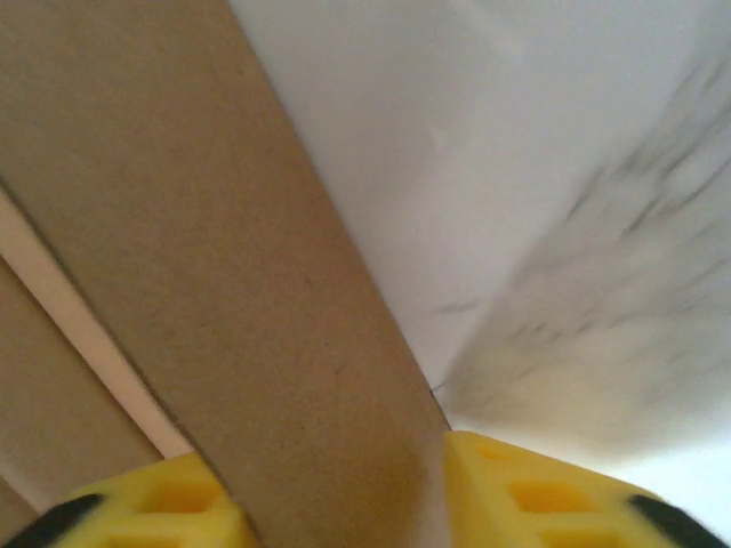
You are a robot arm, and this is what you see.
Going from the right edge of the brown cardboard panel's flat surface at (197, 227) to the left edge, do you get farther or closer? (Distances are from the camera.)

closer

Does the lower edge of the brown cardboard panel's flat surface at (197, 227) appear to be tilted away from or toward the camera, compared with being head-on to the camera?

toward the camera

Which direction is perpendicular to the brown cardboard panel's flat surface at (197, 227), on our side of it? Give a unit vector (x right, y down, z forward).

(0.84, -0.14, -0.53)

